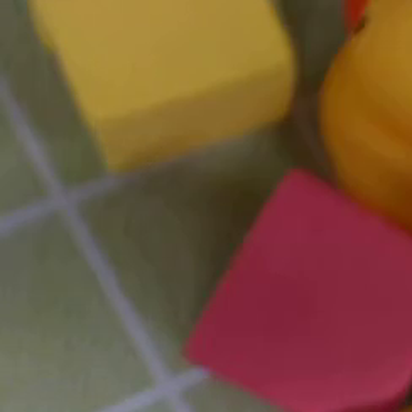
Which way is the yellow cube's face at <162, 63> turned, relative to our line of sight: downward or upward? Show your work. Normal (right, down, forward): (-0.01, -0.22, -0.98)
Result: Up
